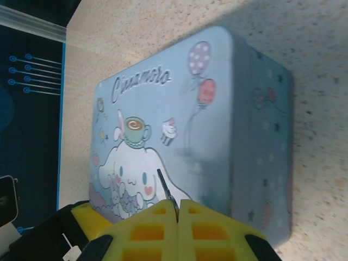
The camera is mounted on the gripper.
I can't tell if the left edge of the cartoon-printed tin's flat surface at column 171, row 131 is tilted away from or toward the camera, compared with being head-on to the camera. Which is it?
Away from the camera
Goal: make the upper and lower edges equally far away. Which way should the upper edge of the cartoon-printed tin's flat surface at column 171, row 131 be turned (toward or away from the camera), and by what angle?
Turn it 3 degrees toward the camera
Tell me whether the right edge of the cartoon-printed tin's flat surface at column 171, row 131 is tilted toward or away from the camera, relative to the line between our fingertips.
Toward the camera
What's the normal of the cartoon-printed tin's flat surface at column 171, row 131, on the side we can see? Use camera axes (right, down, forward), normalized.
x=-0.75, y=-0.04, z=-0.66
